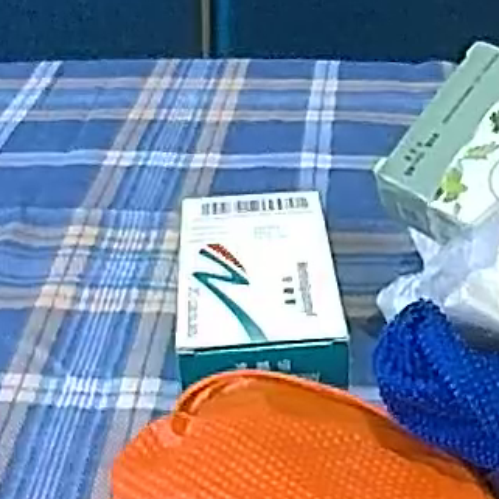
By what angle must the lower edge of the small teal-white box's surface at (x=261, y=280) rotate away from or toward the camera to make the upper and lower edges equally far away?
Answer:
turn it away from the camera by 57°
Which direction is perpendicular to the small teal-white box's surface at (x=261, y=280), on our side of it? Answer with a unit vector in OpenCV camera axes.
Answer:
(-0.06, -0.85, -0.52)
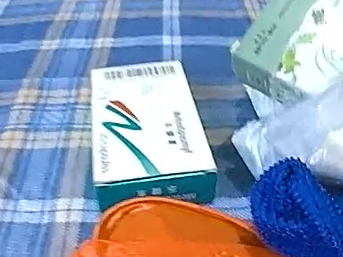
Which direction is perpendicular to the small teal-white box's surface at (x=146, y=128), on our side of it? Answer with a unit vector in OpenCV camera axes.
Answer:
(-0.02, -0.79, -0.62)
